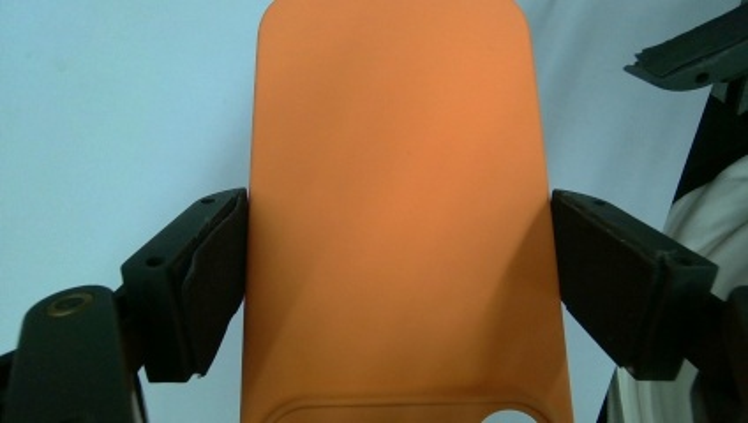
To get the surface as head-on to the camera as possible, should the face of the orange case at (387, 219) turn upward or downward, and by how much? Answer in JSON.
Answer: {"turn": "down", "degrees": 9}
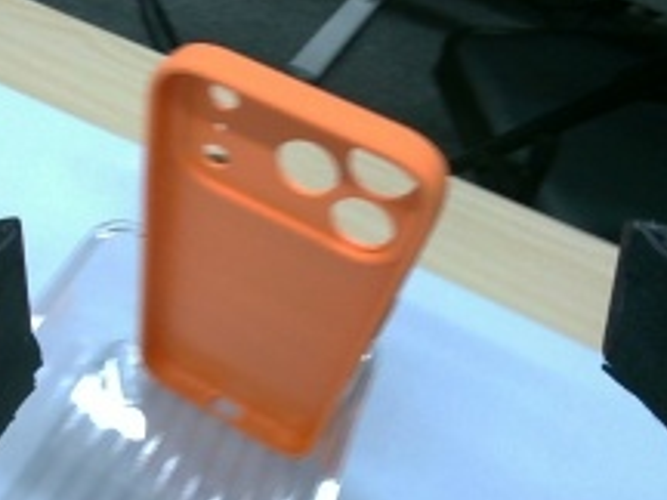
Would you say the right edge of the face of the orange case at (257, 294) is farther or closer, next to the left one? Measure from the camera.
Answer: Closer.
